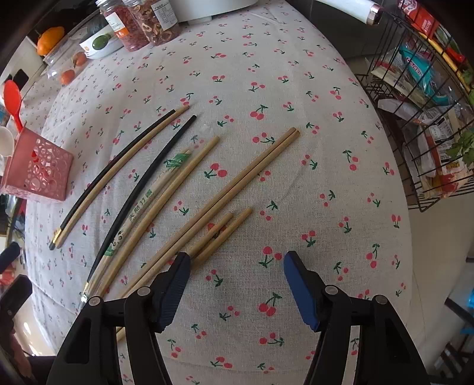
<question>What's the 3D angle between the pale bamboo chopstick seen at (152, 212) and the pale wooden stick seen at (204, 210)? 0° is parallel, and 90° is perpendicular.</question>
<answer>6 deg</answer>
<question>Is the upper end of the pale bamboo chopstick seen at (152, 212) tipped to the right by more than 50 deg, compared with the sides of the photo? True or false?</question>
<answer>False</answer>
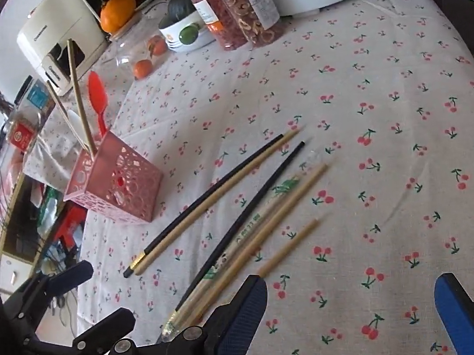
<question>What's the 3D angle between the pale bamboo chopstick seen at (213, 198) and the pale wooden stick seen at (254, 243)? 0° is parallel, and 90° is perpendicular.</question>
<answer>12 deg</answer>
